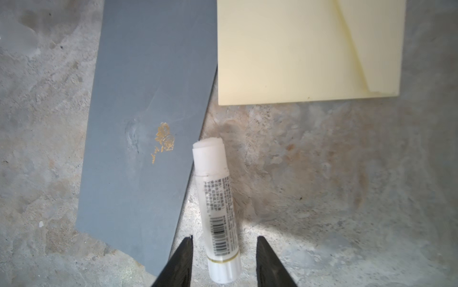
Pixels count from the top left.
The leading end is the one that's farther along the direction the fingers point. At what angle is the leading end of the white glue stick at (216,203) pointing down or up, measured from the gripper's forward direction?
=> 66 deg up
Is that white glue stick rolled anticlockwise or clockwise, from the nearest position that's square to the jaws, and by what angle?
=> 9 deg anticlockwise
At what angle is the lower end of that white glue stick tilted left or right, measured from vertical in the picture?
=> 8 deg right
